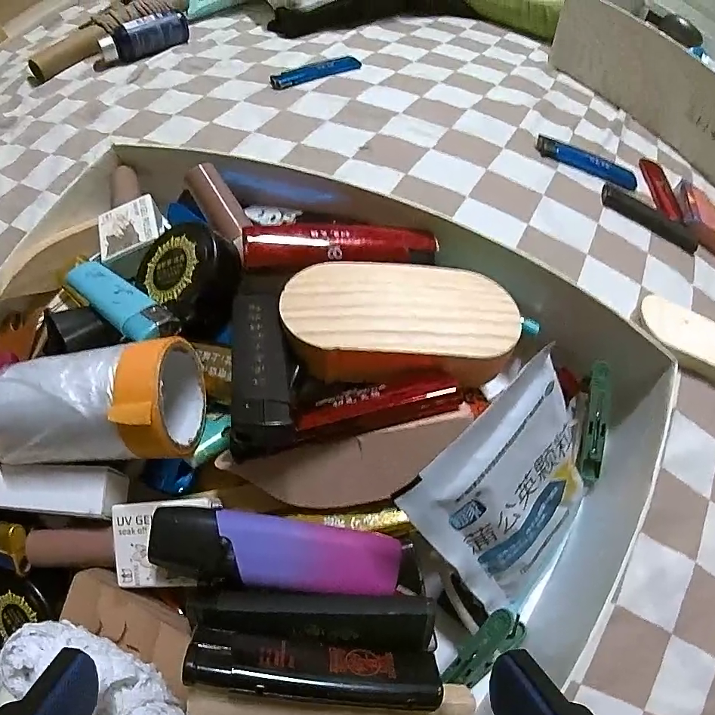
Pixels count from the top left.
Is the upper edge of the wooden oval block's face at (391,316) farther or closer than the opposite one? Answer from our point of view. Farther.
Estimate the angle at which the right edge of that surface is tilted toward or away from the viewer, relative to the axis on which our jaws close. Toward by 5 degrees.
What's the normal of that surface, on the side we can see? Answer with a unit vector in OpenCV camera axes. (0.04, -0.54, -0.84)
